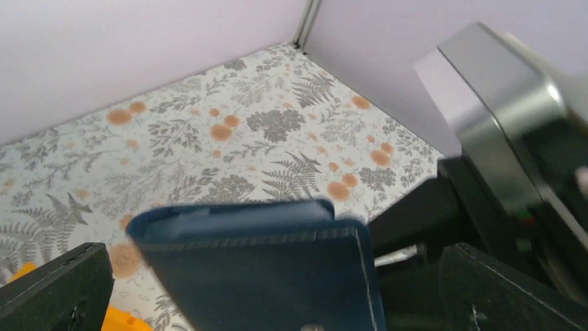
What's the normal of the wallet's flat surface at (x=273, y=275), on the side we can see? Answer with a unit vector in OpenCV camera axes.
x=0.00, y=0.59, z=-0.81
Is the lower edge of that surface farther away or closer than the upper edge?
Farther away
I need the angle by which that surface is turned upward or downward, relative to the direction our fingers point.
Downward by 6°
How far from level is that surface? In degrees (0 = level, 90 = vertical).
77°
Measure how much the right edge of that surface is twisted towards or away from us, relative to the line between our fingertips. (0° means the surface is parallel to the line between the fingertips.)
Towards us by 3°
